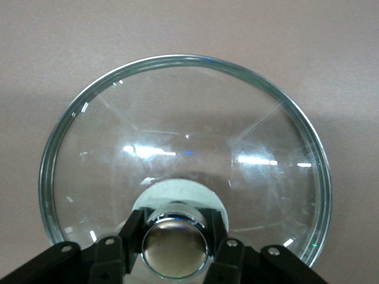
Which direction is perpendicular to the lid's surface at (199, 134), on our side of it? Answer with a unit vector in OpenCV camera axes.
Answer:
(-0.04, 0.14, -0.99)
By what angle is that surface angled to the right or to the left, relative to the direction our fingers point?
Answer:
2 degrees left.
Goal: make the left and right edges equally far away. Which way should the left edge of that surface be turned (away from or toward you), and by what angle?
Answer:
0 degrees.
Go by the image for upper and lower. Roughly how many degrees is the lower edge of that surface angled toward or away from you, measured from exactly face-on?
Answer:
6 degrees away.
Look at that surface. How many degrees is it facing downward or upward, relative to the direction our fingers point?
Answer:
3 degrees down.
